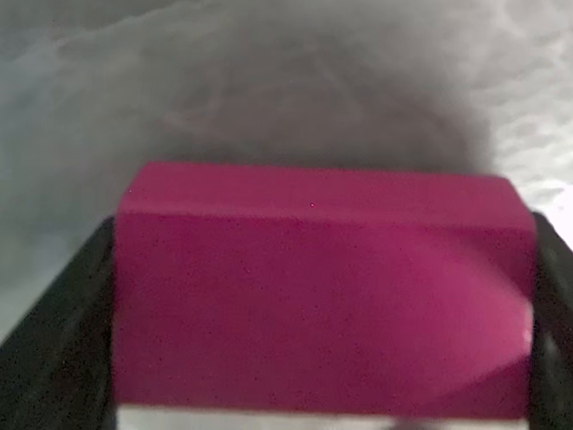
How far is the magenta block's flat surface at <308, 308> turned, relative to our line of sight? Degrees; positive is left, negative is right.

3

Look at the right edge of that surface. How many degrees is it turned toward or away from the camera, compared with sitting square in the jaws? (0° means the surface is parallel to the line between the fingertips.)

0°.

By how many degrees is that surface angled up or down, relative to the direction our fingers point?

Up by 27°.

